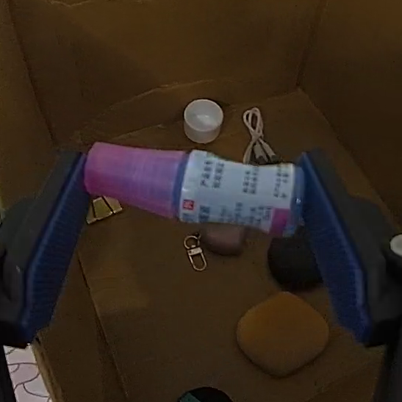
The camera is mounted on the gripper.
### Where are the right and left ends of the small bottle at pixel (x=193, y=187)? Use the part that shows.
(x=302, y=206) and (x=85, y=163)

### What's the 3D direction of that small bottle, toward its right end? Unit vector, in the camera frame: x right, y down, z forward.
(0.96, 0.20, -0.19)

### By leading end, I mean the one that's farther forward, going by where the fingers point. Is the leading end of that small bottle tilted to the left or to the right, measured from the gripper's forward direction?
Left.

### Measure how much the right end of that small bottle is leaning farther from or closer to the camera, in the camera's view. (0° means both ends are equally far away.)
Closer by 13°.

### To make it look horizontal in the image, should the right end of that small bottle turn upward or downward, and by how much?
Turn it up by 11°.

